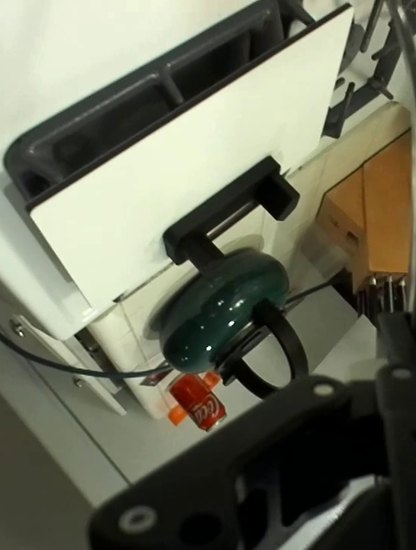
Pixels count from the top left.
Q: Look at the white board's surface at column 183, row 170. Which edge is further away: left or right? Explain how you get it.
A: Normal (right, down, forward): [0.64, 0.71, -0.30]
Result: Right
